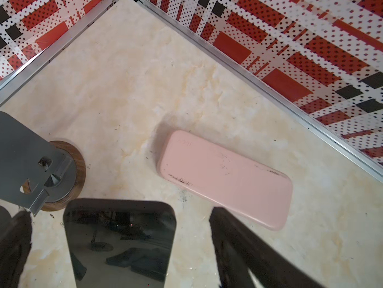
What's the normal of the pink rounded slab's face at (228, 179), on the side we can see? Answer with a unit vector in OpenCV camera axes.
(0.29, -0.14, -0.95)
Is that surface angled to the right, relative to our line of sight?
Yes
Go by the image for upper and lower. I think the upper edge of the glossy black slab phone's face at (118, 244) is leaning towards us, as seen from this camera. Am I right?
Yes
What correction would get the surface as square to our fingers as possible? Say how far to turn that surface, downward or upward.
Turn it 1 degree up
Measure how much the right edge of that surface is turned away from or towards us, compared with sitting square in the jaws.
2 degrees towards
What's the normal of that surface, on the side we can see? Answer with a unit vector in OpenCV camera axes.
(0.28, 0.56, -0.78)
